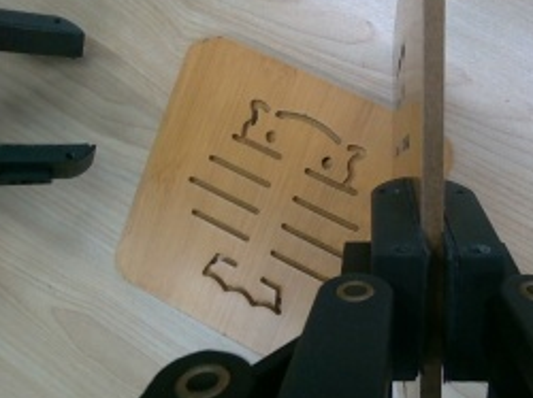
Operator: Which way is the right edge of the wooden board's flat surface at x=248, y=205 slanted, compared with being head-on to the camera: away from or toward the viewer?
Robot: Toward.
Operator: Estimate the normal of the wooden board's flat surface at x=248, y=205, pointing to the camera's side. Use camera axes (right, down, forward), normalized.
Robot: [-0.42, 0.09, -0.90]
